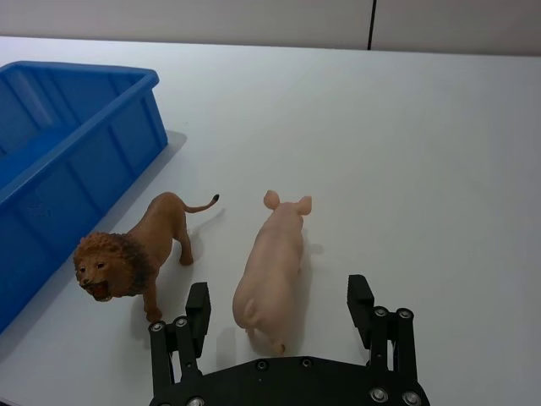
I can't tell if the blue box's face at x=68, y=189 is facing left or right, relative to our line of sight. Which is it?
right
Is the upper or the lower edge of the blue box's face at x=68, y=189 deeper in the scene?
lower
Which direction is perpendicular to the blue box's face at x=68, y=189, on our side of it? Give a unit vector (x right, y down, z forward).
x=0.95, y=0.23, z=-0.20
